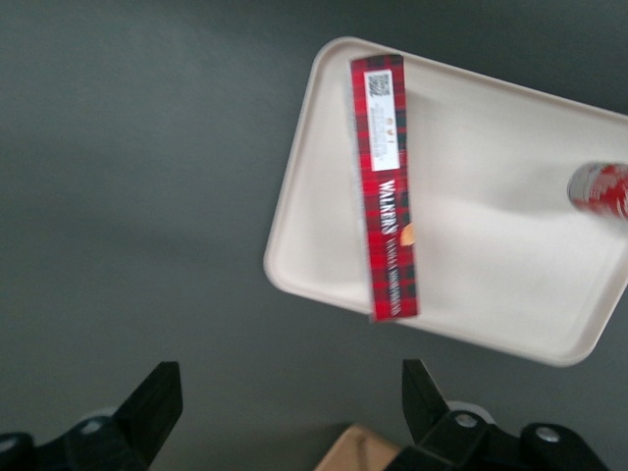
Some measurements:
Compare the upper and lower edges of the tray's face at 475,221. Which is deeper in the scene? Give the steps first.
Normal (right, down, forward): [-0.06, 0.22, -0.97]
Result: Lower.

